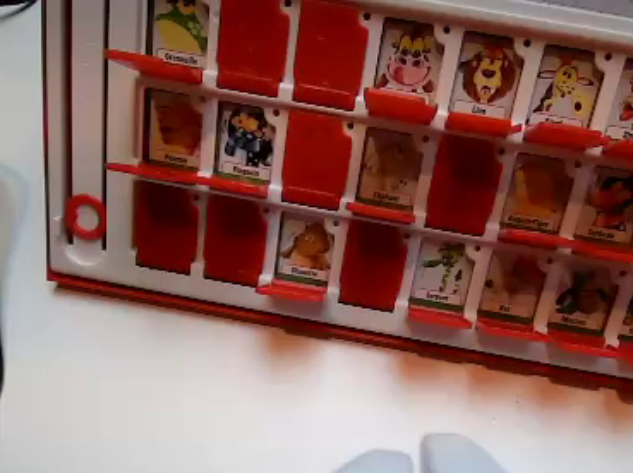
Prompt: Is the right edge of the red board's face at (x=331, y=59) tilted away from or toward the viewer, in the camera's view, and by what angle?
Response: 6° toward

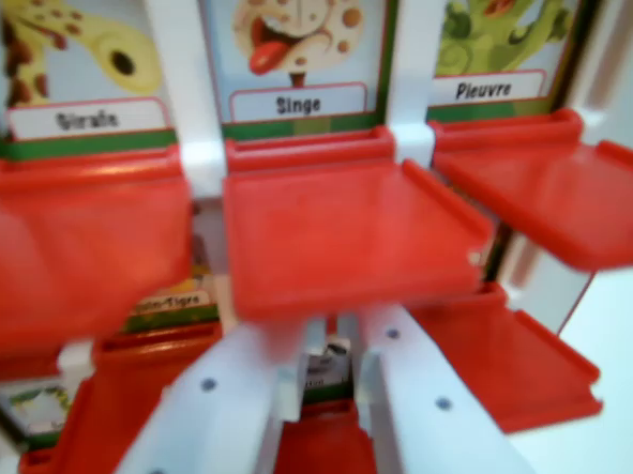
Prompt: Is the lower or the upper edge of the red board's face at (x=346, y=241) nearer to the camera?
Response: lower

